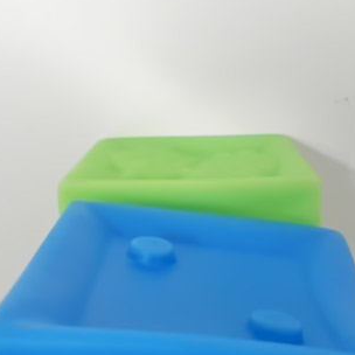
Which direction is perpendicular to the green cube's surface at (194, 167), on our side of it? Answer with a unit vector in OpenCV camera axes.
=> x=-0.03, y=-0.97, z=-0.26
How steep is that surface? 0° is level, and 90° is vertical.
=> 88 deg
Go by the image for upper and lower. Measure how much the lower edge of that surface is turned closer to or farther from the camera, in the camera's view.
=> 76 deg closer to the camera
